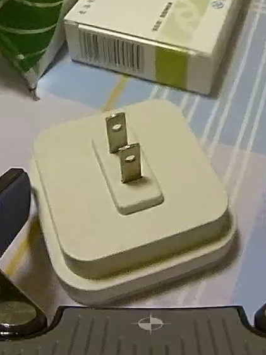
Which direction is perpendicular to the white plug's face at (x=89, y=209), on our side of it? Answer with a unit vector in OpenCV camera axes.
(-0.04, -0.55, -0.84)
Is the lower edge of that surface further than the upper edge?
no
